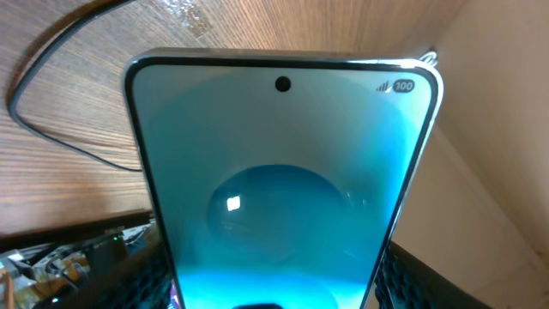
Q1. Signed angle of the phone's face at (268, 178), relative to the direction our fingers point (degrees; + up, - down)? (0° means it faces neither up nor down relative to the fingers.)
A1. -3

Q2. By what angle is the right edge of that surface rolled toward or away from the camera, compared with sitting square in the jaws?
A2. 0 degrees

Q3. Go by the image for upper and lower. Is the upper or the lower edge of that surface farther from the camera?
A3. the lower edge

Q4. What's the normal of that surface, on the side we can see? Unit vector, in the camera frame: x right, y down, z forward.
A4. x=0.00, y=0.48, z=-0.88

